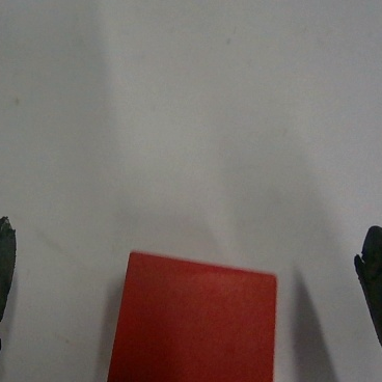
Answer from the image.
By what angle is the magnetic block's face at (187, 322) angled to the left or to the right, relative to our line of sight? To the right by 6 deg
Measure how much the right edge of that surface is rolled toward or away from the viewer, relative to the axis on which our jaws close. Away from the viewer by 1 deg
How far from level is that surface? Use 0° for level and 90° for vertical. 3 deg
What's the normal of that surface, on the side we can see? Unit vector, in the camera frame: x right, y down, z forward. [0.11, -0.28, -0.95]
